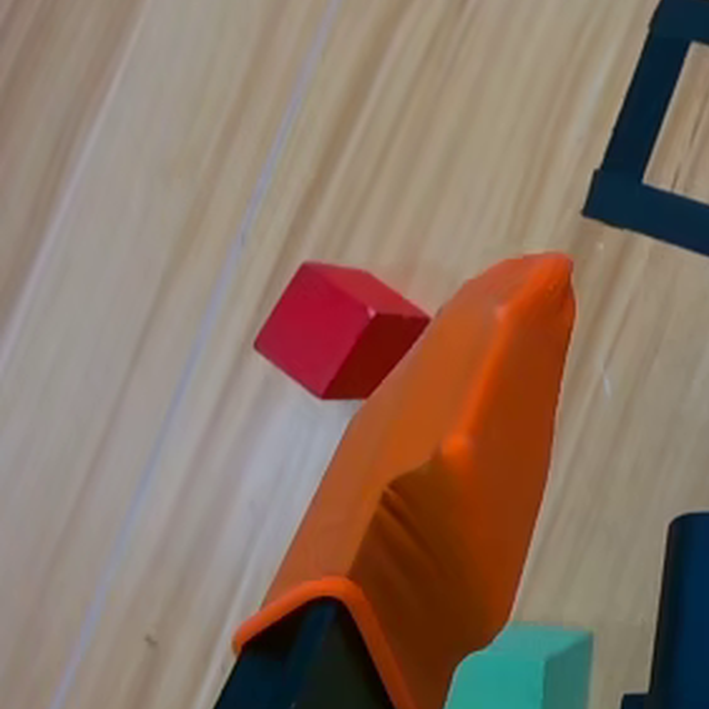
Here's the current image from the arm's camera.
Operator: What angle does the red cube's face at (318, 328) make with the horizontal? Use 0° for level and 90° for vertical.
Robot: 1°
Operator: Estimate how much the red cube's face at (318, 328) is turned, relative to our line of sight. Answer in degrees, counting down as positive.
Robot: -6
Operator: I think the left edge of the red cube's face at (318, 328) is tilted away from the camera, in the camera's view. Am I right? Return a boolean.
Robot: true
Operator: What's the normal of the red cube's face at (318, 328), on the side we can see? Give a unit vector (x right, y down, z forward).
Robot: [-0.60, -0.06, -0.80]
